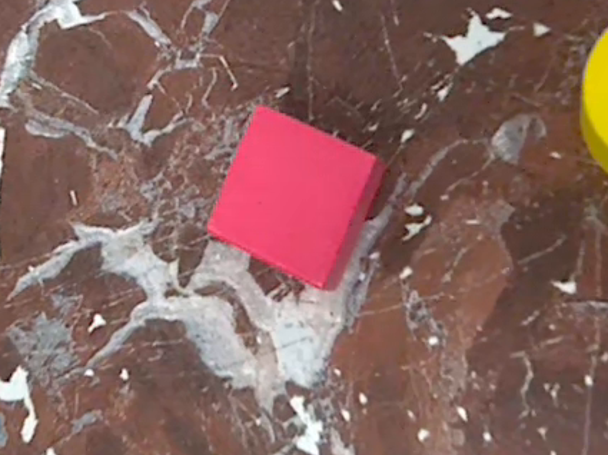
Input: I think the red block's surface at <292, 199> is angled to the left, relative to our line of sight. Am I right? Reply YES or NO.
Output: YES
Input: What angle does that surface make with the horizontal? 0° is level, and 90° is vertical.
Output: 1 degree
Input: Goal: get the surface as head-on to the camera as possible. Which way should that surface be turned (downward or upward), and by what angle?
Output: turn it 6 degrees down
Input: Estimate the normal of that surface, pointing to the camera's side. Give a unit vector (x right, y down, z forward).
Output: [-0.26, -0.07, -0.96]
